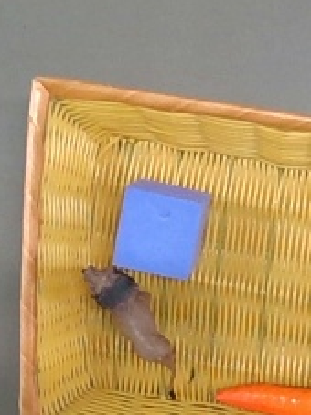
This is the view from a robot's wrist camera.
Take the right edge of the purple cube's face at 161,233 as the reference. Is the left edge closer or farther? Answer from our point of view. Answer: Farther.
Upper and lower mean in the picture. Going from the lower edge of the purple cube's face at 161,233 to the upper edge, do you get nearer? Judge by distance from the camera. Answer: Yes.
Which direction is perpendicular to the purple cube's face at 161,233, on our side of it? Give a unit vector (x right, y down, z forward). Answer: [-0.26, 0.11, -0.96]
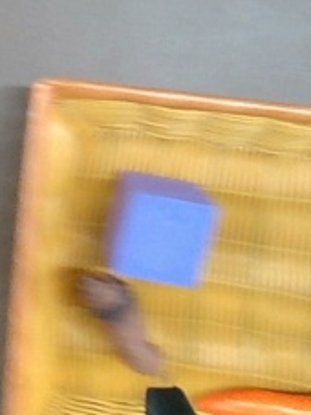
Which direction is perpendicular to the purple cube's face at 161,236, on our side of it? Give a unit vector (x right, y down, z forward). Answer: [0.11, 0.26, -0.96]
